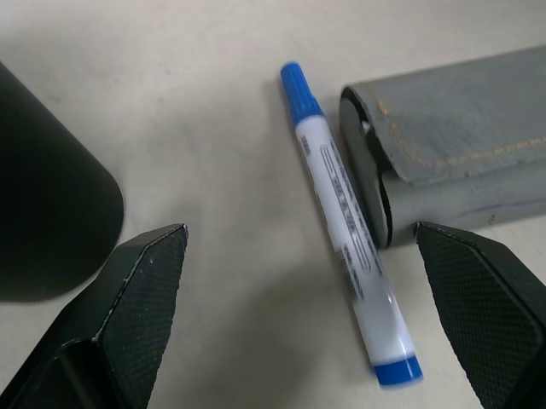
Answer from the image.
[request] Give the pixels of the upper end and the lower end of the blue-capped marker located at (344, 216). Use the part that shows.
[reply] (287, 63) and (404, 384)
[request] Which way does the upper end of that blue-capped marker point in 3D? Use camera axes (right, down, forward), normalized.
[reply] x=-0.25, y=-0.90, z=0.36
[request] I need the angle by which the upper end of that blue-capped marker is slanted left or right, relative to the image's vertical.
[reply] 20 degrees left
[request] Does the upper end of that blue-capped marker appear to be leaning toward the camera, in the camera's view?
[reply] No
